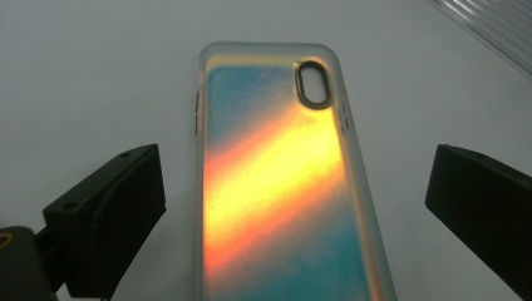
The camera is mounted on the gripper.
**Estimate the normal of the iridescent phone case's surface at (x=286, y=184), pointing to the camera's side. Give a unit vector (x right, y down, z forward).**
(0.12, -0.44, -0.89)

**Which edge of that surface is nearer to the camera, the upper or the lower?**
The lower edge

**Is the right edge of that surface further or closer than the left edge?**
Further

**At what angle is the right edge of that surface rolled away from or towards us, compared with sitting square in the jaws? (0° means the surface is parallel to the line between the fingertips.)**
Away from us by 7 deg

